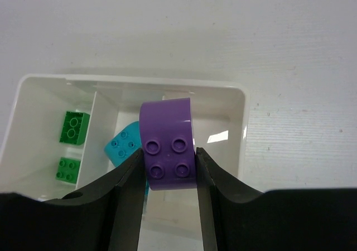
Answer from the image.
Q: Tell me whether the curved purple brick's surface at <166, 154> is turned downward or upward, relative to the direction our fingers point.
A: Upward
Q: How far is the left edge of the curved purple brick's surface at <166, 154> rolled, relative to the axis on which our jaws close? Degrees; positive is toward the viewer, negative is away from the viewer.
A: -1
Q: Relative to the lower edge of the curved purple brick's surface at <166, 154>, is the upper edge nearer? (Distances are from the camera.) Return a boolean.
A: True
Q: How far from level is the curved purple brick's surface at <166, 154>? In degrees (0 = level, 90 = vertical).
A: 31 degrees
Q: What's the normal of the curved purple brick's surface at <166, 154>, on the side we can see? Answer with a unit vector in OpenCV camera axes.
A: x=-0.03, y=0.31, z=-0.95
